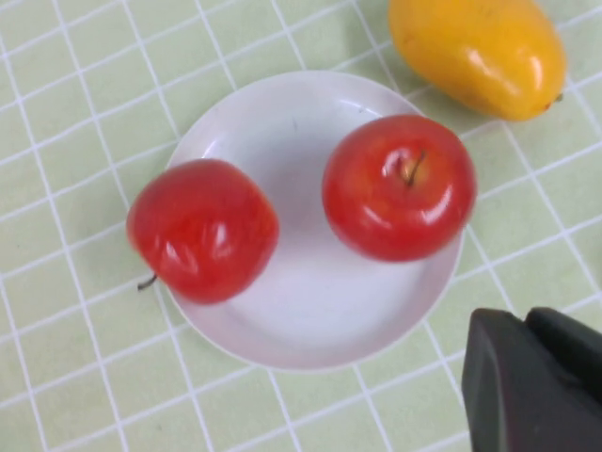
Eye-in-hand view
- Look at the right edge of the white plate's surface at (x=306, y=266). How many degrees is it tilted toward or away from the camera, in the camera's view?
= 8 degrees toward the camera
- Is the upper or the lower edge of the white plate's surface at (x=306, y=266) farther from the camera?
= the upper edge
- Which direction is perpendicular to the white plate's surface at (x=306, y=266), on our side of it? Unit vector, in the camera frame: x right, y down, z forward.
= x=-0.14, y=-0.28, z=-0.95
